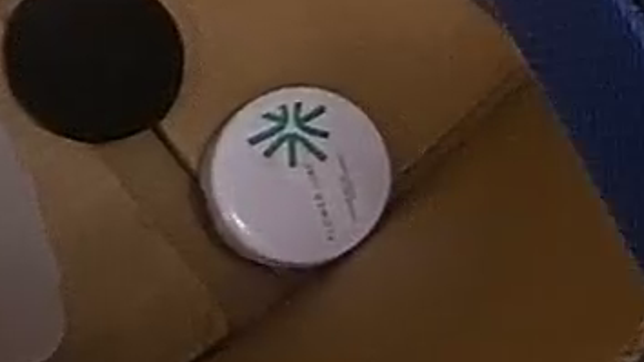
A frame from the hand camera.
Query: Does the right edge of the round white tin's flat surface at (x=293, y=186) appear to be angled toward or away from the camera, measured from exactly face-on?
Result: Away
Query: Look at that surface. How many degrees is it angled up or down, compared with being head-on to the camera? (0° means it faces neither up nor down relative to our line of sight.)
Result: 8 degrees up
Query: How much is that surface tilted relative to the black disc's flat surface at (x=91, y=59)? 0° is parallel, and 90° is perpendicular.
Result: 4 degrees
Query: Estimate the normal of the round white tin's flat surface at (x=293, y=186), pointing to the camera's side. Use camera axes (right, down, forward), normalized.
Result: x=0.30, y=-0.14, z=-0.94
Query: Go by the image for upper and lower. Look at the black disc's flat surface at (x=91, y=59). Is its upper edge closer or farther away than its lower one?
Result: Farther away
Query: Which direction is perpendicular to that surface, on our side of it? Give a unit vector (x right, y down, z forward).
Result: x=0.29, y=-0.07, z=-0.96
